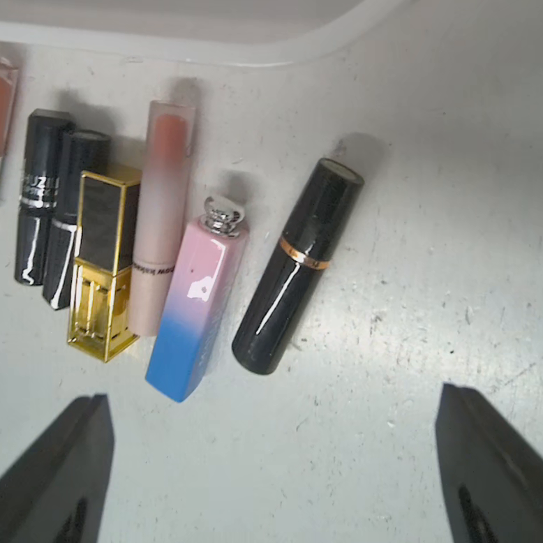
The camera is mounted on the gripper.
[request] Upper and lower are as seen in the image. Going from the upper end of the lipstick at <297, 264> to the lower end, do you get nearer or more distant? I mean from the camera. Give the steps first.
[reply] Ends: lower <246, 368>; upper <344, 165>
Axis, upper to lower (right, down, forward): [-0.41, 0.79, 0.46]
Result: more distant
